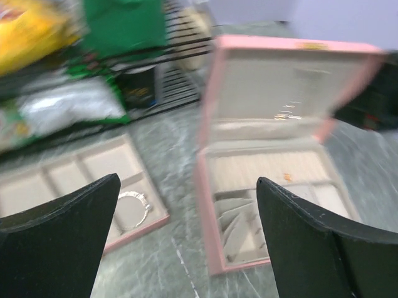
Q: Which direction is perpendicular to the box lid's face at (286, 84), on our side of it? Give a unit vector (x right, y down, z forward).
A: x=0.18, y=0.80, z=-0.57
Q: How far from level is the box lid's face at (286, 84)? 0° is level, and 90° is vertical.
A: 85 degrees.
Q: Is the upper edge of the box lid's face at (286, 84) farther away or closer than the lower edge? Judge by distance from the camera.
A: Closer.
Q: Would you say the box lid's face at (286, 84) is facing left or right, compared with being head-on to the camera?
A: Right.
